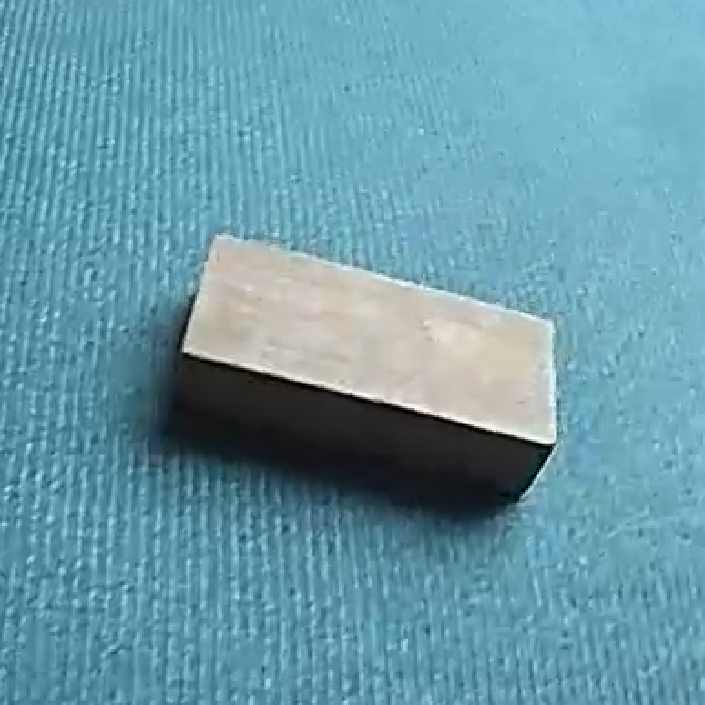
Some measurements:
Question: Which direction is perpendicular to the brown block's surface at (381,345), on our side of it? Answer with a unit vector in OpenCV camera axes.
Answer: x=0.24, y=-0.62, z=-0.75

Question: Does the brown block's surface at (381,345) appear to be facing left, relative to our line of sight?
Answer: nope

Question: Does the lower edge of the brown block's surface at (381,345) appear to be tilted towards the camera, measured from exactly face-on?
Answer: yep

